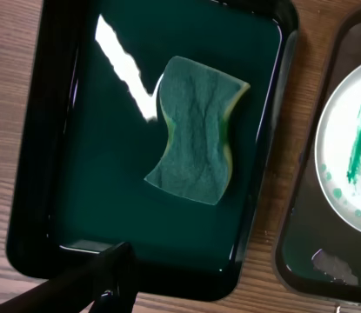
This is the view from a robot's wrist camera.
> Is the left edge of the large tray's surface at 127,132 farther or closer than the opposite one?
Farther.
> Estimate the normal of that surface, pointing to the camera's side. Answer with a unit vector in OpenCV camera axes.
(-0.20, 0.12, -0.97)
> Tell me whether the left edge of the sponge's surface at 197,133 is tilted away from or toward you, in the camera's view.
Away from me.
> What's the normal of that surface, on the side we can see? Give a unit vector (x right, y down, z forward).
(-0.22, 0.13, -0.97)
